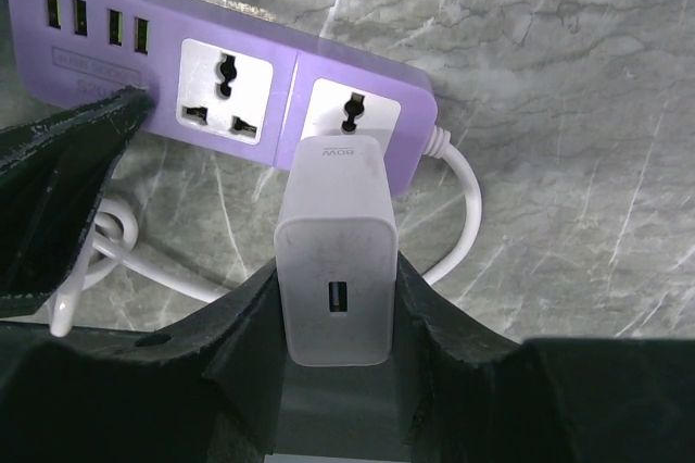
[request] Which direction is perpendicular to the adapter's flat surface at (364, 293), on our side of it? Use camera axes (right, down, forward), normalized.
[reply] x=0.00, y=0.52, z=-0.85
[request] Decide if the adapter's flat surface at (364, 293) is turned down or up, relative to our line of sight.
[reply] Down
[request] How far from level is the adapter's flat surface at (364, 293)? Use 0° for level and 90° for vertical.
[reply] 4 degrees
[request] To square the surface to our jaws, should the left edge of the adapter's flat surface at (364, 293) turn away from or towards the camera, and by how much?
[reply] Turn it away from the camera by 1 degree
